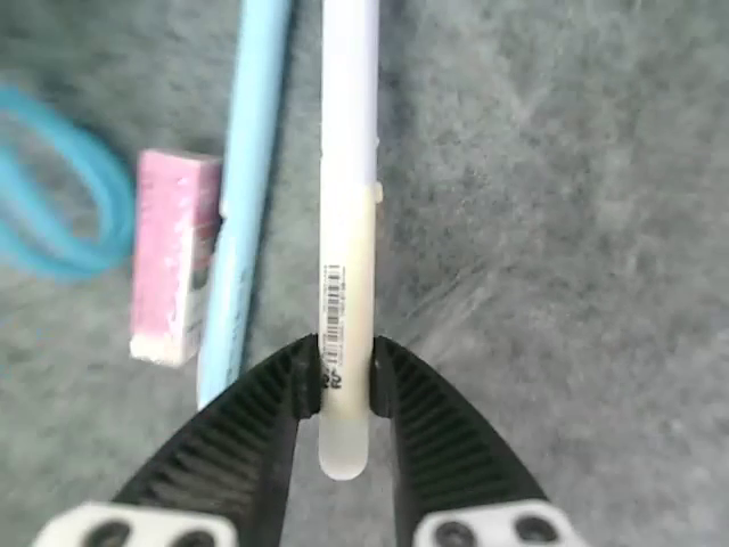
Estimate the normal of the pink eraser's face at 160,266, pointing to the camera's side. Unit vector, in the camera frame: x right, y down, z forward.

(0.01, 0.27, -0.96)

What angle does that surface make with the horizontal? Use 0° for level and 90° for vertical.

4°

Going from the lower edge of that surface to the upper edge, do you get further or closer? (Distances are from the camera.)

closer

